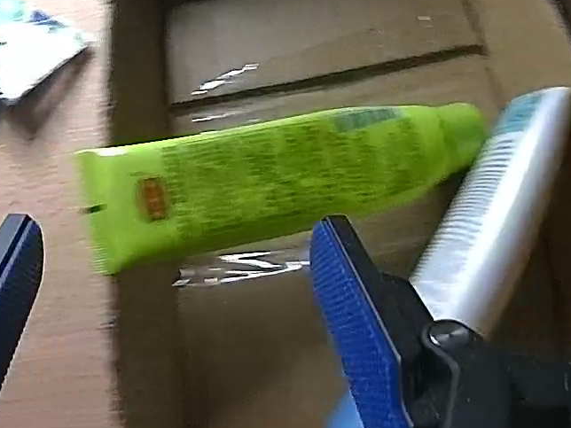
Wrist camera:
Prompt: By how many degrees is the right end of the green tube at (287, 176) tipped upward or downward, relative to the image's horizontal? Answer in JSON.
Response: {"direction": "up", "degrees": 13}

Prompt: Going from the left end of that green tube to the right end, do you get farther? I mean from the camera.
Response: Yes

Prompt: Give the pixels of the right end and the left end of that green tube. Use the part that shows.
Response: (485, 126) and (86, 215)

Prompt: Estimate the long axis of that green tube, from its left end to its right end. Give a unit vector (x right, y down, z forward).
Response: [0.95, -0.21, 0.23]

